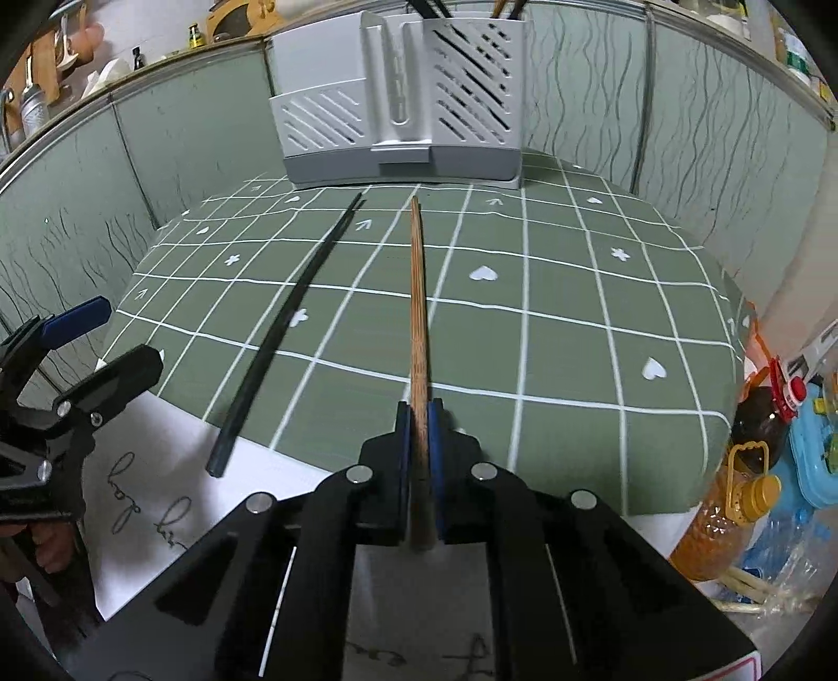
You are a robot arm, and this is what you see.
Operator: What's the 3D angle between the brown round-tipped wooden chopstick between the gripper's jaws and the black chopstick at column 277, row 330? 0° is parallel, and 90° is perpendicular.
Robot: 10°.
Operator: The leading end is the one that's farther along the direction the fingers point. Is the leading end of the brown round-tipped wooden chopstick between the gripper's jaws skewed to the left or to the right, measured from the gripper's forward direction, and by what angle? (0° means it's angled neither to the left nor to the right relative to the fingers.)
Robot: 1° to the left.
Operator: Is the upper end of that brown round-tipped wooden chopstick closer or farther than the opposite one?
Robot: Farther.
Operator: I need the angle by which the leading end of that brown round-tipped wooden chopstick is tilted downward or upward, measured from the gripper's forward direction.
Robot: 34° upward.
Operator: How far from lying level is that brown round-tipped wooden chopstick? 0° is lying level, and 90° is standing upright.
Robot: 0°.
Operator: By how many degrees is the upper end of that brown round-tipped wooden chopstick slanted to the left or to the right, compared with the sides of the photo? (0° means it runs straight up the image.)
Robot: 1° to the left.
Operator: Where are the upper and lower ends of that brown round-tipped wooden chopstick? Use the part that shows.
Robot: column 415, row 196 and column 422, row 549
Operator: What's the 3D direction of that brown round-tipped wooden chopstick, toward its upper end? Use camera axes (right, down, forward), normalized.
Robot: x=-0.01, y=-0.77, z=0.64
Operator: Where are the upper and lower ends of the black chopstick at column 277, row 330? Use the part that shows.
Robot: column 362, row 193 and column 212, row 476
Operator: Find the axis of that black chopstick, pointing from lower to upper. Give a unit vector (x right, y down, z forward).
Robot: x=0.16, y=-0.77, z=0.62
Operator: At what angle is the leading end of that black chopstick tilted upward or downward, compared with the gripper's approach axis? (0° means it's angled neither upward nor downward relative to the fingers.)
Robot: 36° upward.
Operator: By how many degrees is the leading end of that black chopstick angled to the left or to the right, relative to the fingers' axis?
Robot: 12° to the right.
